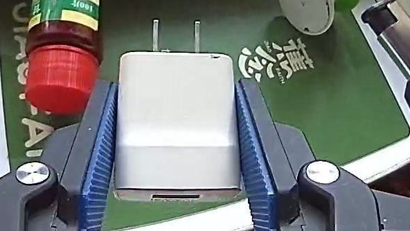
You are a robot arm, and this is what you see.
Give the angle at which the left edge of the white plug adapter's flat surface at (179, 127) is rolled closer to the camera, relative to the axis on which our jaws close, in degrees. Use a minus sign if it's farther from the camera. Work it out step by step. Normal (right, down, forward): [0.13, -0.33, -0.93]
Line between the fingertips: [1.00, -0.01, 0.09]
Result: 2
